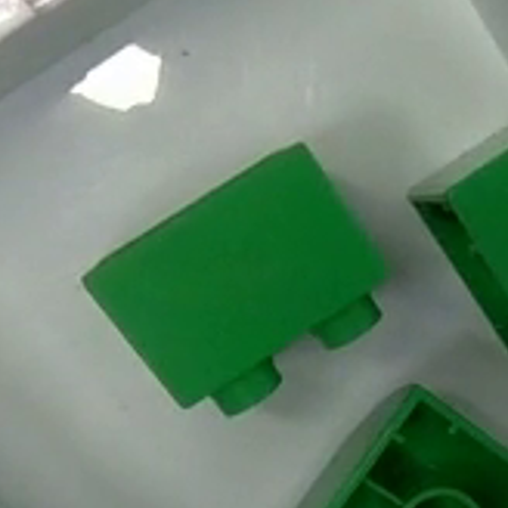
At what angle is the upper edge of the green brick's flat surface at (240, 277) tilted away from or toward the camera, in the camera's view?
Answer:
5 degrees toward
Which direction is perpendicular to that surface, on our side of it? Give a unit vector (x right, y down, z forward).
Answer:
x=0.07, y=0.07, z=-0.99
